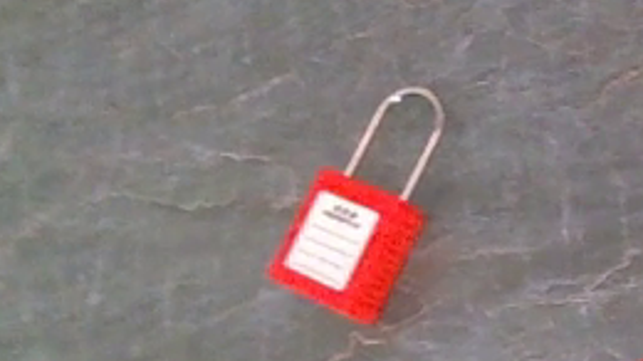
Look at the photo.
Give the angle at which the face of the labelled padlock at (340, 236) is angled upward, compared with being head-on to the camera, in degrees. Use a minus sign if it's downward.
20

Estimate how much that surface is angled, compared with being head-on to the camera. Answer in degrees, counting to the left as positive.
33

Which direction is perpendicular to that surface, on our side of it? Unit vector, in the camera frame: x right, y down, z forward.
[-0.53, -0.33, -0.78]

